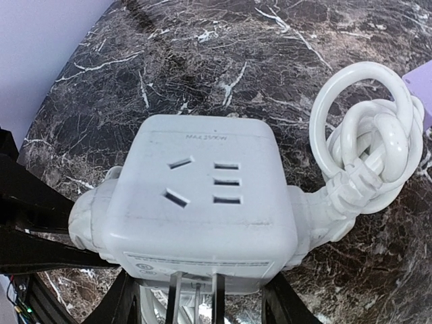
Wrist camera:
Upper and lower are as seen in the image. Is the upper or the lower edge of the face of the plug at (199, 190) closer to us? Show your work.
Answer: Normal (right, down, forward): (0.01, -0.66, -0.76)
Result: lower
